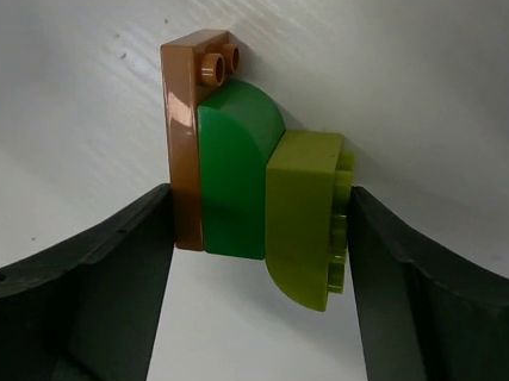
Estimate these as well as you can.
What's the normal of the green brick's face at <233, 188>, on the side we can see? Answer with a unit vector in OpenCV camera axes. x=-0.26, y=0.43, z=-0.87
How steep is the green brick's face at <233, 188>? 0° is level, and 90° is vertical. 1 deg
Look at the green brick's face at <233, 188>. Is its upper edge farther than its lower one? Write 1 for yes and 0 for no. 0
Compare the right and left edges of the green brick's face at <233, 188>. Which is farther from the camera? left
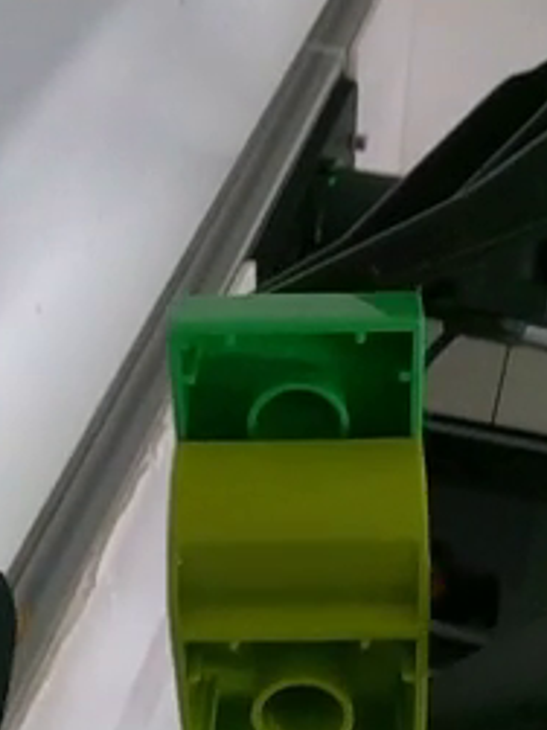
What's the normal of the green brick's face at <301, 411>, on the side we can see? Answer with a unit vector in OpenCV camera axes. x=-0.05, y=0.44, z=-0.90
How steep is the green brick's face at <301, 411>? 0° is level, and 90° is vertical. 77 deg
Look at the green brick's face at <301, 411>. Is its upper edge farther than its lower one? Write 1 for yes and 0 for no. 0
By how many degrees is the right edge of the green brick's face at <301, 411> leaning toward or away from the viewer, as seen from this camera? 2 deg toward
